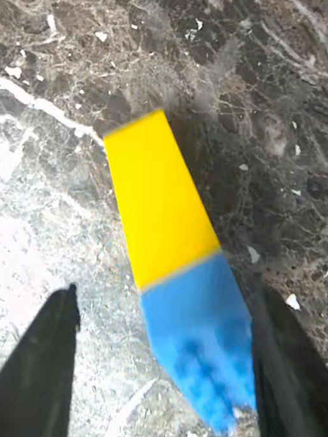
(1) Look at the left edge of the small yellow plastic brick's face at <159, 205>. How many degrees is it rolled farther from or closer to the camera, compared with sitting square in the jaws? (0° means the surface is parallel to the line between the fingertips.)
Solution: 14 deg farther from the camera.
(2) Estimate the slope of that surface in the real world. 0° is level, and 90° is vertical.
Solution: 47 deg.
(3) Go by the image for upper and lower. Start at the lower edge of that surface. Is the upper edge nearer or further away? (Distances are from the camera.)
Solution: Further away.
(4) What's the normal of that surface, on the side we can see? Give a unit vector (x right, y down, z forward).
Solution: [-0.23, -0.55, -0.80]
